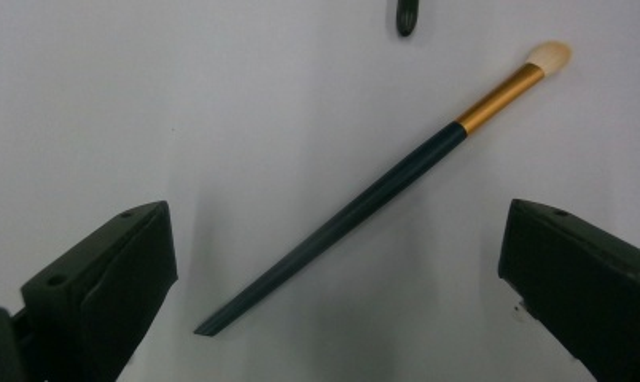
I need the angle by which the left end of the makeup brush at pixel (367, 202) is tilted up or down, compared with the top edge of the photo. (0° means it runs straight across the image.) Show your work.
Ends: left (198, 336); right (565, 45)
Result: Down by 38 degrees

